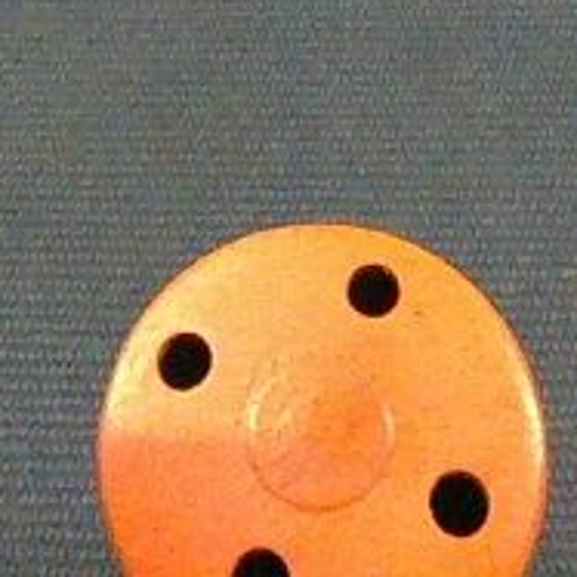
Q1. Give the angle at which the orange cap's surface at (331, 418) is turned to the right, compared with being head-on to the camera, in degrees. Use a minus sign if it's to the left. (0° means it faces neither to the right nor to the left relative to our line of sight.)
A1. -2

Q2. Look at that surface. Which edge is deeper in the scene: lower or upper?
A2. upper

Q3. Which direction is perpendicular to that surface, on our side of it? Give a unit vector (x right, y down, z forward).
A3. x=-0.05, y=-0.36, z=-0.93

